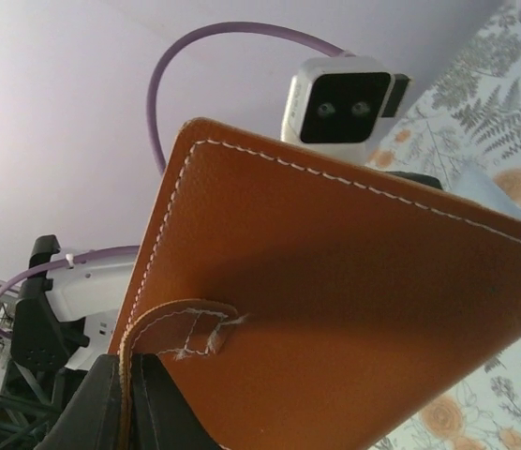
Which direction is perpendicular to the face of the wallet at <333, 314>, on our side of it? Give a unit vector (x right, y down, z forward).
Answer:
[0.25, 0.46, -0.85]
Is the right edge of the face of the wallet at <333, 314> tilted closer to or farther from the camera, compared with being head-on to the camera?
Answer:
farther from the camera
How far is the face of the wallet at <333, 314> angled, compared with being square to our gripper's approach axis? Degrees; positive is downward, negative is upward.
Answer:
3
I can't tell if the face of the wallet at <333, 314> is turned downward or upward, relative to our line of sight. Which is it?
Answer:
downward
